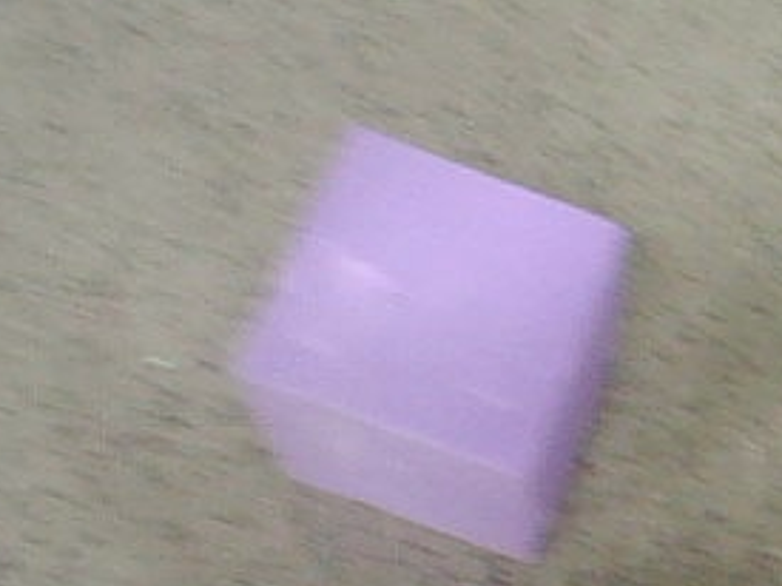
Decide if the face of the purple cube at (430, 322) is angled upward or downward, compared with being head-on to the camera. up
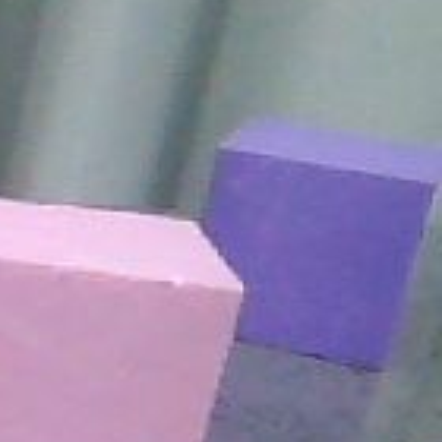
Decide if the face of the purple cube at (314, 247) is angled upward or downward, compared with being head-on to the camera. down
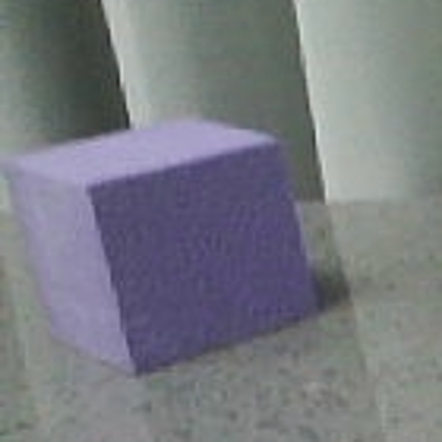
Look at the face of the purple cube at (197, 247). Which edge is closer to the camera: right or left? left
